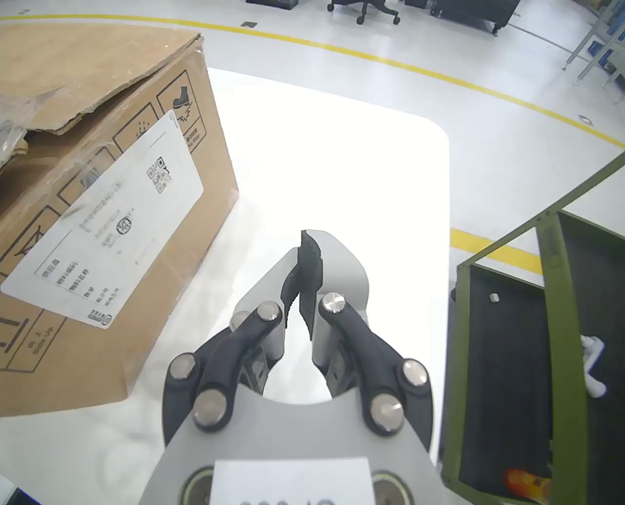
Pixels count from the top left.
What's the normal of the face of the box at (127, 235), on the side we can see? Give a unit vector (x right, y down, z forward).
[0.95, 0.31, -0.08]
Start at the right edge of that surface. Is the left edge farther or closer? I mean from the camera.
closer
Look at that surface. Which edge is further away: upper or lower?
lower
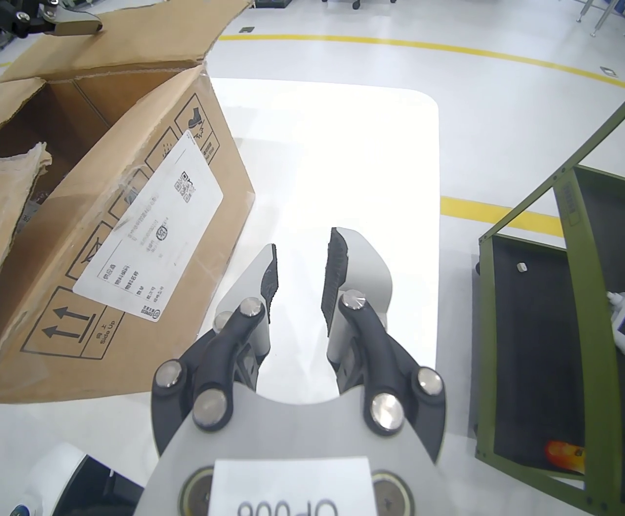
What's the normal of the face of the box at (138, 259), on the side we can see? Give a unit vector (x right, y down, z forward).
[0.97, 0.19, -0.17]
